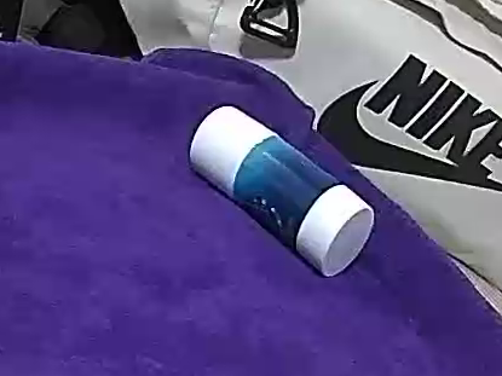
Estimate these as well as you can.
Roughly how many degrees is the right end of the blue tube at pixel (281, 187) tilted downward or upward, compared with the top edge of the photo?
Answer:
39 degrees downward.
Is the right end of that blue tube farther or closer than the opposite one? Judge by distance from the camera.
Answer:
Closer.
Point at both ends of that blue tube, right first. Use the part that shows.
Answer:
(359, 255) and (198, 125)
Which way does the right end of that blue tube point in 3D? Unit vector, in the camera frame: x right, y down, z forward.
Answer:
x=0.72, y=0.55, z=-0.43
